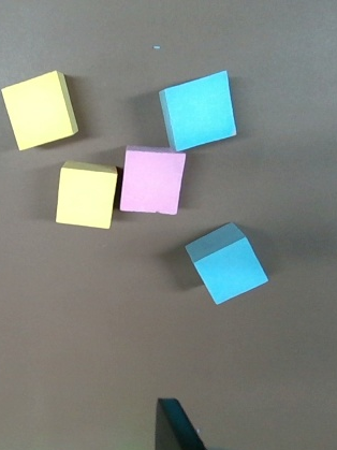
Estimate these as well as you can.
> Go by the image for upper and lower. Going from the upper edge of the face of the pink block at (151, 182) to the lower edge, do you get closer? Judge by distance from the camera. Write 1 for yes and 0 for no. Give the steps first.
Normal (right, down, forward): [0.12, 0.26, -0.96]
Result: 0
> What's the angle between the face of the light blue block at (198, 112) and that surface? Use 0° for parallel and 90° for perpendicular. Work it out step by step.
Normal (right, down, forward): [0.13, 0.26, -0.96]
Other normal: [0.12, 0.26, -0.96]
Result: 1°
